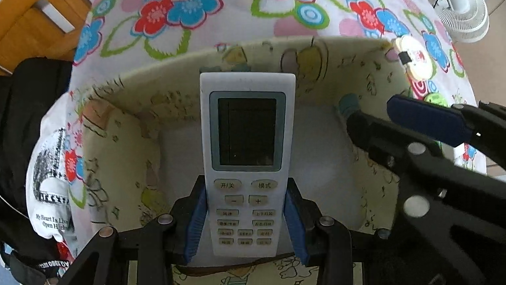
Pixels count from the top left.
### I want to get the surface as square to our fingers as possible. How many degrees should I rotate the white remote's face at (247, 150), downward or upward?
Turn it down by 1 deg

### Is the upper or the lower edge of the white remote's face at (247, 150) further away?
Lower

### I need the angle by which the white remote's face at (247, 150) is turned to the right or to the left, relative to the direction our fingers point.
Left by 1 deg

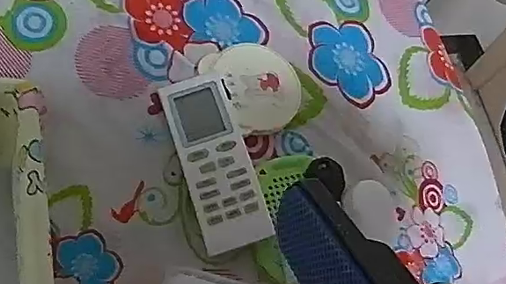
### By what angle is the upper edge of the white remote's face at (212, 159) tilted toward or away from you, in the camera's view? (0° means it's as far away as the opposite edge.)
Away by 18 deg

